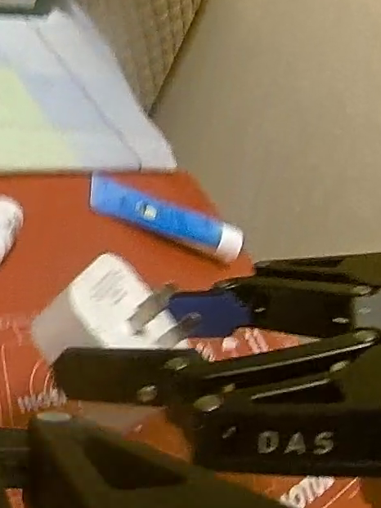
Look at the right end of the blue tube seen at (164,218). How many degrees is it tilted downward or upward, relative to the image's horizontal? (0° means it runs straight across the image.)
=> Down by 22 degrees
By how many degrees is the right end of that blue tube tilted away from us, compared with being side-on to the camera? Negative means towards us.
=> 10
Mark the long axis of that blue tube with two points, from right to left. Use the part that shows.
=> (240,250) and (88,188)
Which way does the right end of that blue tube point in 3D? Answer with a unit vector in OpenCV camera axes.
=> [0.91, 0.35, 0.23]
